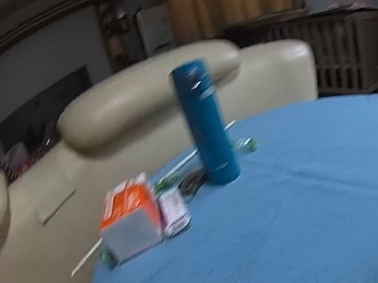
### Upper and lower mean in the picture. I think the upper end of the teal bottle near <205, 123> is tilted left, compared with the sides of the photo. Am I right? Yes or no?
yes

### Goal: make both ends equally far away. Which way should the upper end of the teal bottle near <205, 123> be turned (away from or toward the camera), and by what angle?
turn it away from the camera by 19 deg

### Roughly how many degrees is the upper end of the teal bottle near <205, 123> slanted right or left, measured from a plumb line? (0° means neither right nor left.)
0 deg

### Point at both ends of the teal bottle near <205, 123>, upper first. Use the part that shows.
<186, 62> and <226, 184>

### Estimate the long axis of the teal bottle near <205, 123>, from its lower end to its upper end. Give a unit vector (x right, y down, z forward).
x=-0.36, y=-0.87, z=-0.34

